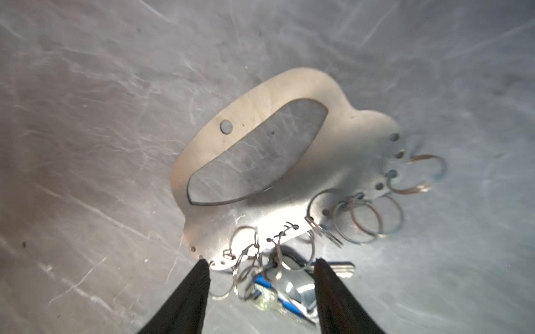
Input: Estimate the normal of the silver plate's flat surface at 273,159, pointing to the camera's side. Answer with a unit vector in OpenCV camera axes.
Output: x=-0.22, y=0.26, z=-0.94
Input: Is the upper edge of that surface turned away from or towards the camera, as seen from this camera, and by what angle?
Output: Towards by 13 deg.
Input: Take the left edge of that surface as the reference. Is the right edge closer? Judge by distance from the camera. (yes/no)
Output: Yes.
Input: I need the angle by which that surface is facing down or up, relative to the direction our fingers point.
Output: Up by 12 deg.
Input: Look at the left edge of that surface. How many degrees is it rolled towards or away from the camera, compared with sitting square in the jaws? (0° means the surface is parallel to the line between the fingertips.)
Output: Away by 15 deg.
